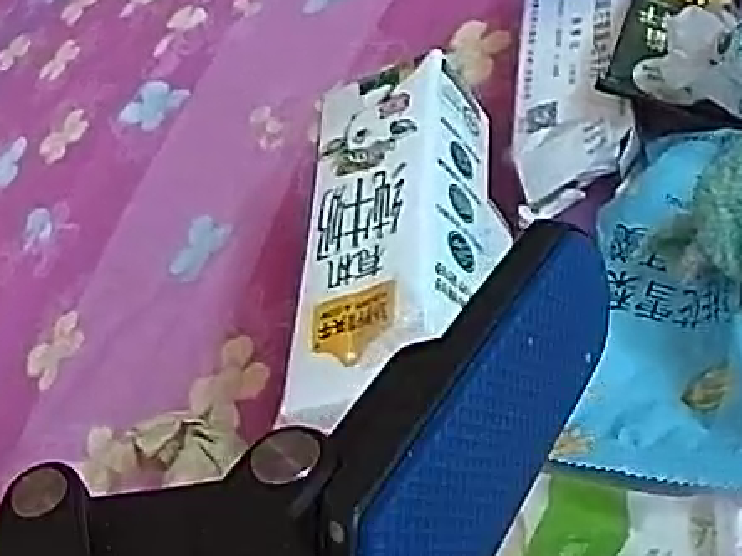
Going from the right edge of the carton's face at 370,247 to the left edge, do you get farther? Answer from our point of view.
yes
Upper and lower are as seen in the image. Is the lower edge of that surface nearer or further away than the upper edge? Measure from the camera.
nearer
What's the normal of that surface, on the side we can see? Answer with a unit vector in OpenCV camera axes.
[-0.54, -0.56, -0.62]
